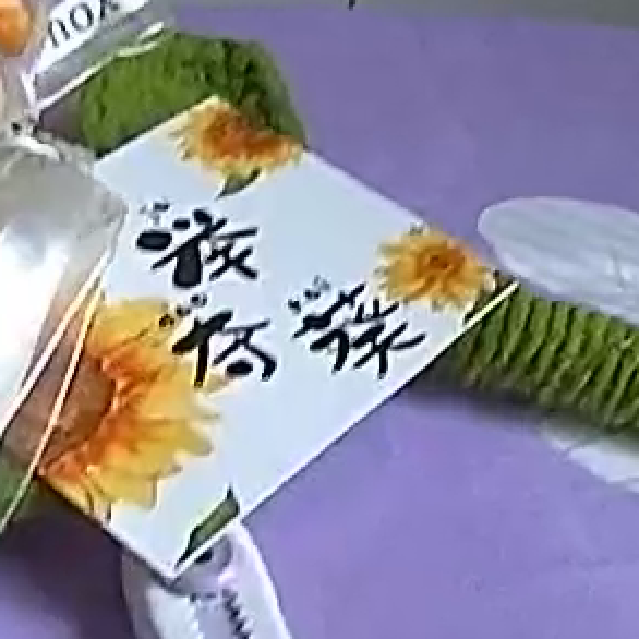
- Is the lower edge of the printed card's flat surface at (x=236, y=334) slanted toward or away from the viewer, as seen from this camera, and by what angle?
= Toward the viewer by 44°.
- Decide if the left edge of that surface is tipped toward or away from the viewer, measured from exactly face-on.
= Toward the viewer.
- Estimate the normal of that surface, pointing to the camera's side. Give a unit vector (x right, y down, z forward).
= (0.17, -0.70, -0.70)
